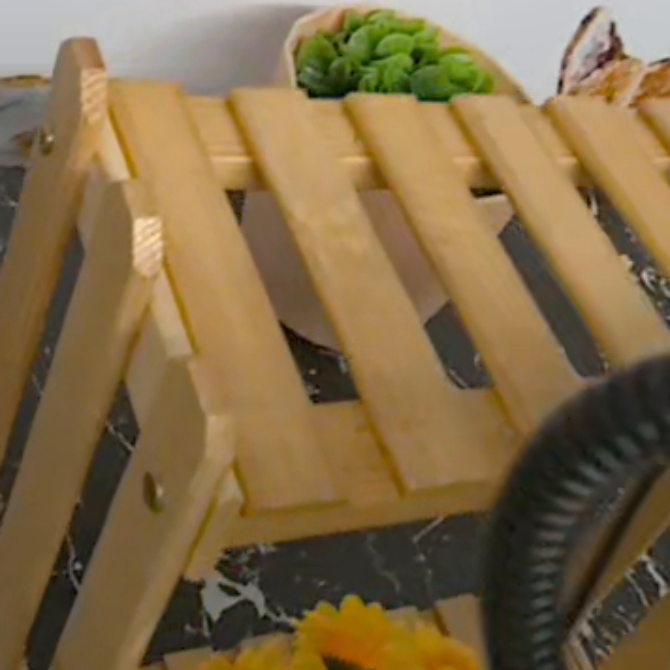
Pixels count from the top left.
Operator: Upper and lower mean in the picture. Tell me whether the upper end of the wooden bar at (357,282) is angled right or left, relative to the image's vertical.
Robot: Left.
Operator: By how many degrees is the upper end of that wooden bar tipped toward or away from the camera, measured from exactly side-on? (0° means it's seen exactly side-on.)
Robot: Away from the camera by 35°.
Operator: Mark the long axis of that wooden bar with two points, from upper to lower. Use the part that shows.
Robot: (269,77) and (448,495)
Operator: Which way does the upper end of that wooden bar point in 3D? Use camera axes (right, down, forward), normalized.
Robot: [-0.33, -0.78, 0.53]
